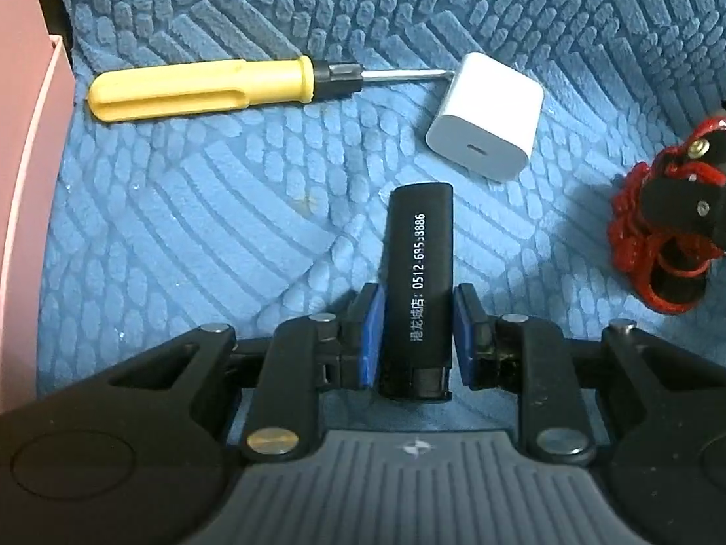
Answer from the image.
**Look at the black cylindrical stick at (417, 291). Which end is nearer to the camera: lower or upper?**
the lower end

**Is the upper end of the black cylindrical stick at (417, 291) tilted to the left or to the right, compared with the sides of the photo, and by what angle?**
2 degrees to the right

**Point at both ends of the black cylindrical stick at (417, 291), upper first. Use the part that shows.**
(420, 181) and (414, 401)

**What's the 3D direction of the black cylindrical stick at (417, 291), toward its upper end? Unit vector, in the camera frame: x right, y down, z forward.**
x=0.08, y=-0.89, z=0.45

